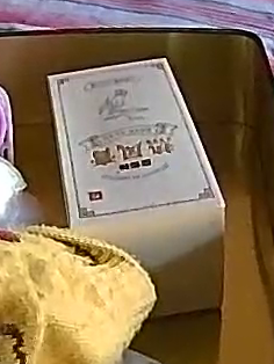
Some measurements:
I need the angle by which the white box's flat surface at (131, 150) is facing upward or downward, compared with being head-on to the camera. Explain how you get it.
Normal (right, down, forward): (-0.08, -0.76, -0.65)
Result: 52° up
